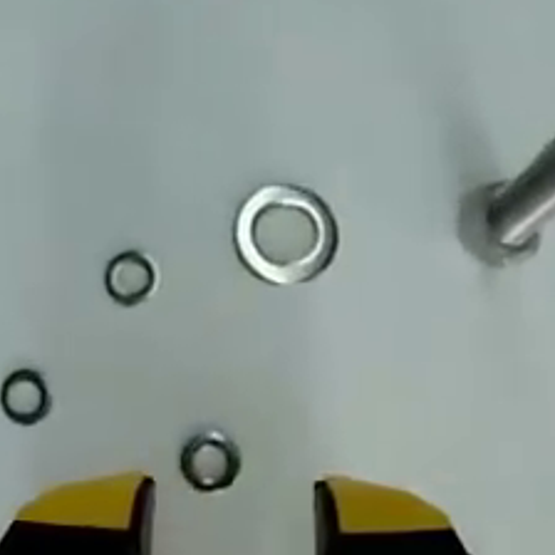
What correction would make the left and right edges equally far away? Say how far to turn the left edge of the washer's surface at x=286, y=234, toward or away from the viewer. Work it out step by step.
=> Normal (right, down, forward): [0.11, -0.26, -0.96]
Result: turn it 7 degrees away from the viewer
